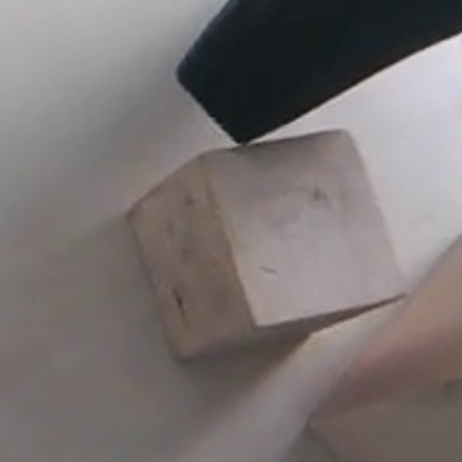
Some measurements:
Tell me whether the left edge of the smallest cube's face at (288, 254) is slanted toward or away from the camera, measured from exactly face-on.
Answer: toward
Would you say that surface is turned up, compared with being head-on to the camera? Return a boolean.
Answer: true
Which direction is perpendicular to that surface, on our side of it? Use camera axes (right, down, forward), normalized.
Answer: [0.42, -0.43, -0.80]
